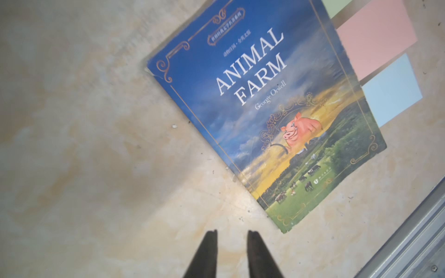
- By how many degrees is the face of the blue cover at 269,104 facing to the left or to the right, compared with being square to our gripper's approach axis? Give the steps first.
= Normal (right, down, forward): x=0.16, y=0.22, z=-0.96
Fingers: x=0.01, y=-0.44, z=0.90
Result: 10° to the right.
